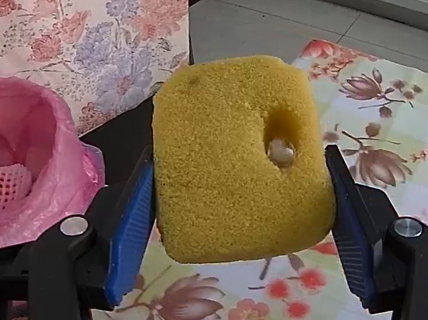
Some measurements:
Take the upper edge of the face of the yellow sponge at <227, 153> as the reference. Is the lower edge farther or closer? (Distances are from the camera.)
Closer.
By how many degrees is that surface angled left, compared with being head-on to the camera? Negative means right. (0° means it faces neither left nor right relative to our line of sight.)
6
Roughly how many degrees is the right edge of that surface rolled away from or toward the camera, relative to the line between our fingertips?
Toward the camera by 4 degrees.
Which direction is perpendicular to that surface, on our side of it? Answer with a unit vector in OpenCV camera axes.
[-0.13, -0.39, -0.91]
